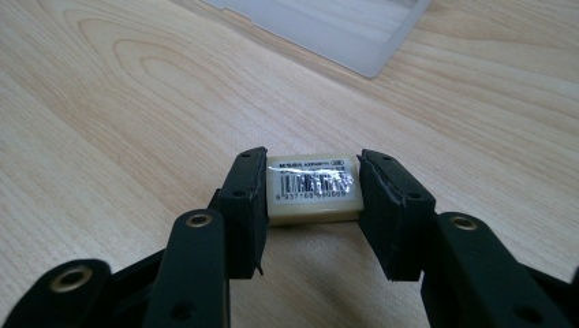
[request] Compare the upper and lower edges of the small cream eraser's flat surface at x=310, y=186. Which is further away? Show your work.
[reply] Normal (right, down, forward): (0.01, -0.44, -0.90)
Result: the upper edge
